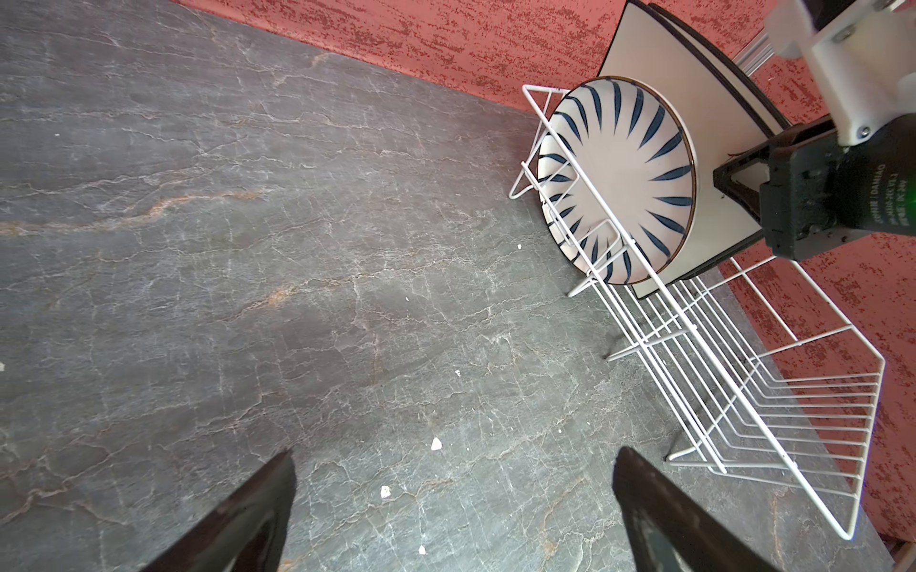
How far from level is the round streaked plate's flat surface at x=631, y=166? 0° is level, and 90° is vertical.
73 deg.
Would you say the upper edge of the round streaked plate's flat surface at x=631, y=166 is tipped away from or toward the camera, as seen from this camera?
Toward.
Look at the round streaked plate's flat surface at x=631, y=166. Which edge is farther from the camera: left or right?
Left.
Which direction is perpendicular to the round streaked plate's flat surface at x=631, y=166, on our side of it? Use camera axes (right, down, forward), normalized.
[-0.90, 0.33, -0.28]
